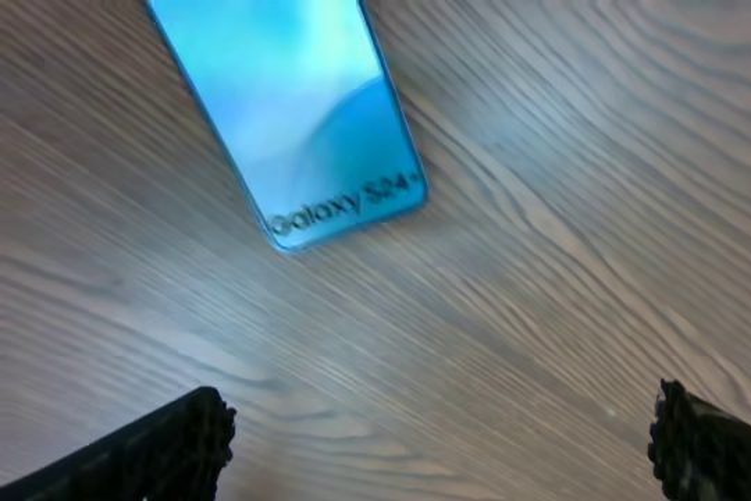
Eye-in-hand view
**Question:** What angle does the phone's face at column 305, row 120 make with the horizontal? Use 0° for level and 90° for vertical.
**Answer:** 1 degree

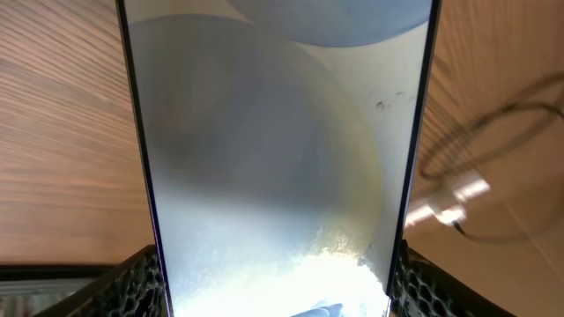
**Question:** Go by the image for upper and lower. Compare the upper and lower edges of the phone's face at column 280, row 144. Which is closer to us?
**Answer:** upper

